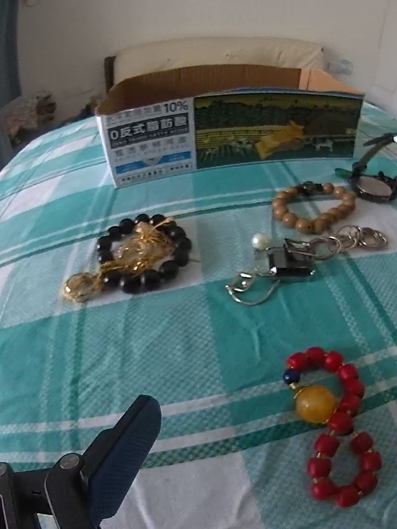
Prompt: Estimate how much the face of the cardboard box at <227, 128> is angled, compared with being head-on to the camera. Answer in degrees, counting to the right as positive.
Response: 13

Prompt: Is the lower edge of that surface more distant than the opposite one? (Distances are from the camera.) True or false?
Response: True

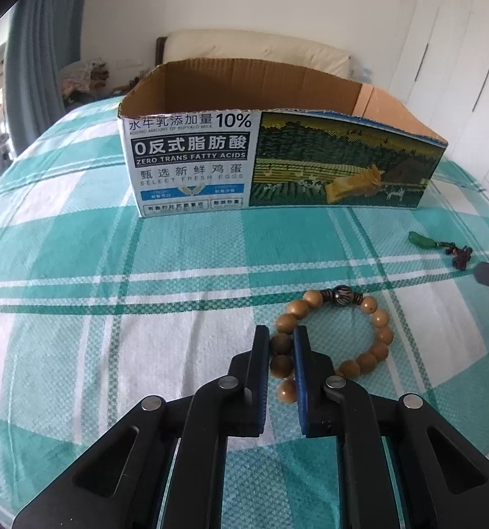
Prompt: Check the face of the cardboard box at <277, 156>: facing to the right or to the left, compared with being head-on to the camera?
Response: To the right

